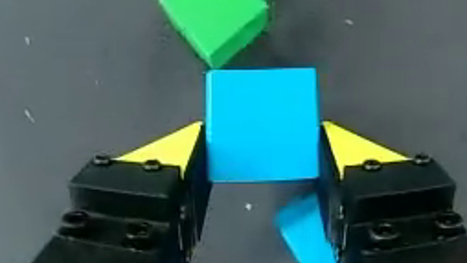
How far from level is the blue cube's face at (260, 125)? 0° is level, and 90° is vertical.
4 degrees.
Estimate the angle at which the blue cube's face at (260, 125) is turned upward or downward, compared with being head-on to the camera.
Upward by 6 degrees.
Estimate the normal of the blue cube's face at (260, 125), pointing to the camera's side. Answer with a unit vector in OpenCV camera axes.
x=-0.04, y=-0.08, z=-1.00
